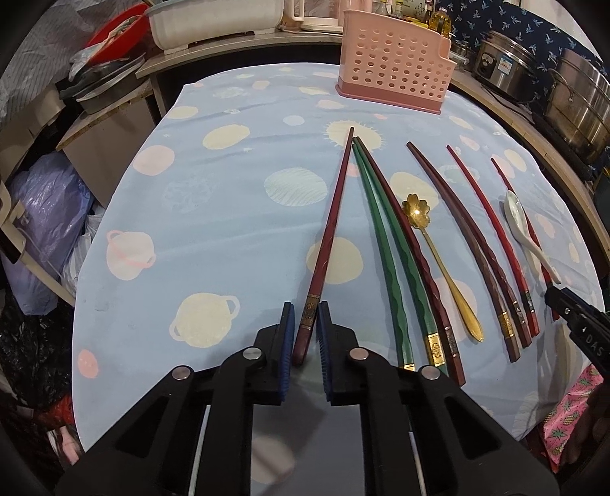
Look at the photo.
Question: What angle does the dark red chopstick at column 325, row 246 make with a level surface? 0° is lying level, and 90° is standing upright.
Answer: 1 degree

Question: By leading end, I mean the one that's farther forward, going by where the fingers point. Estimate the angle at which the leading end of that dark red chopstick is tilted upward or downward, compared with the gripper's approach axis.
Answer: 41 degrees upward

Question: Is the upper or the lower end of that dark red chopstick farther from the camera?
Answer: the upper end

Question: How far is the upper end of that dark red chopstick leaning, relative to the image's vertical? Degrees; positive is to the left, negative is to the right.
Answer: -13

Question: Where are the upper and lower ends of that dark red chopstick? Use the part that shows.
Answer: column 352, row 127 and column 295, row 366

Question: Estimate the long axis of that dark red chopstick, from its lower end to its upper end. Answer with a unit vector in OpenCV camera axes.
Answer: (0.24, -0.81, 0.53)

